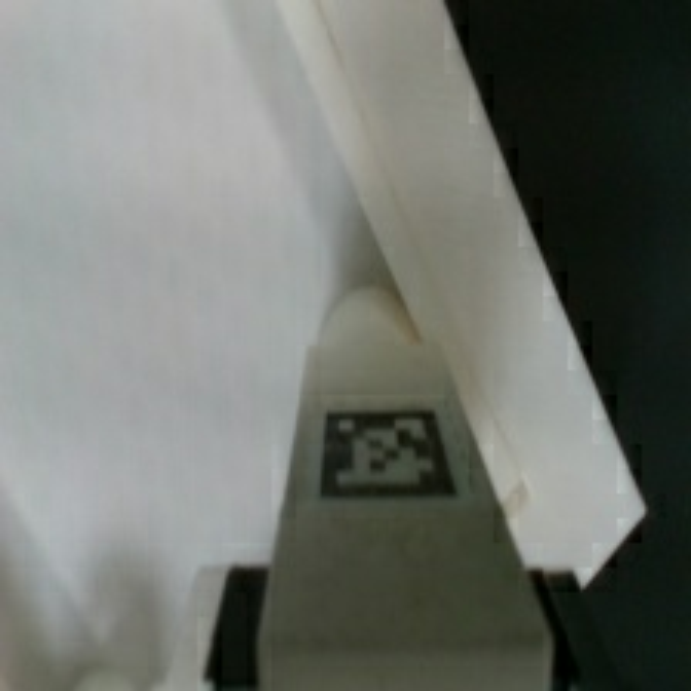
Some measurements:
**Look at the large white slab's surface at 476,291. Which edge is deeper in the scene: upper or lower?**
Lower.

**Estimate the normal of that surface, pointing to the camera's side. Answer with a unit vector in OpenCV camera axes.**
(-0.04, 0.30, -0.95)

